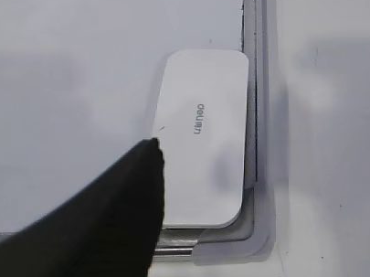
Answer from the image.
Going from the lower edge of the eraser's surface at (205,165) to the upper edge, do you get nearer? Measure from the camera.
No.
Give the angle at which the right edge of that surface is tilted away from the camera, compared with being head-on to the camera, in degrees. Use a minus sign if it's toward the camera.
-6
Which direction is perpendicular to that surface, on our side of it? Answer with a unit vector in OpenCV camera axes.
[-0.14, -0.38, -0.92]
